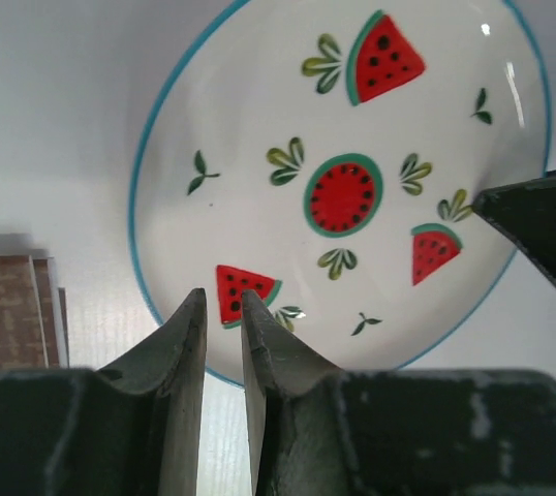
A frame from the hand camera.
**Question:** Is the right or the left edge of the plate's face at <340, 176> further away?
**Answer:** right

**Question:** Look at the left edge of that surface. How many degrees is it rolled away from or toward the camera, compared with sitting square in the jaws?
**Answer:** toward by 12 degrees

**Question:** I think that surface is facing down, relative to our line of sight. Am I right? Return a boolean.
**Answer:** true

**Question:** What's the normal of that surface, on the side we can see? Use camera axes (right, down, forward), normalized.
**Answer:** (0.32, 0.40, -0.86)

